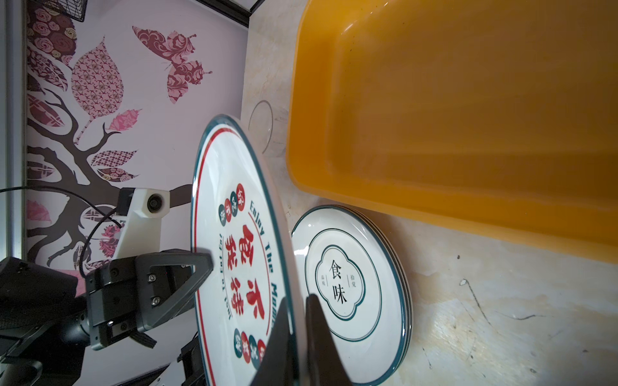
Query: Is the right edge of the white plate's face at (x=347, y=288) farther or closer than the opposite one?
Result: closer
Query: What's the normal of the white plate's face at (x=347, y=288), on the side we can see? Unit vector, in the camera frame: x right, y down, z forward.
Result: x=-0.76, y=-0.02, z=-0.65
